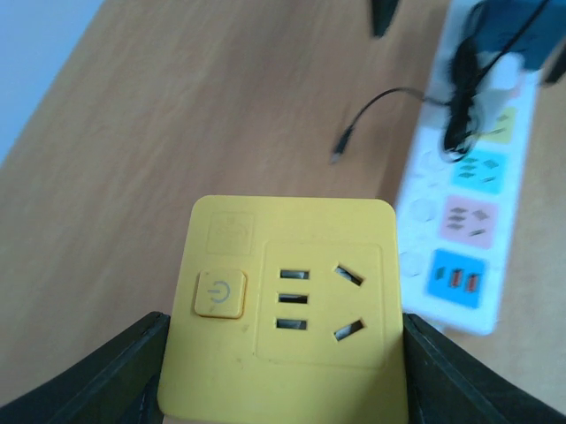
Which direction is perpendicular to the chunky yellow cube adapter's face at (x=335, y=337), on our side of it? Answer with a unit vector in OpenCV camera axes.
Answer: x=-0.06, y=-0.40, z=-0.91
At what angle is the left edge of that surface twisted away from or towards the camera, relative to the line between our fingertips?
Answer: 3 degrees away
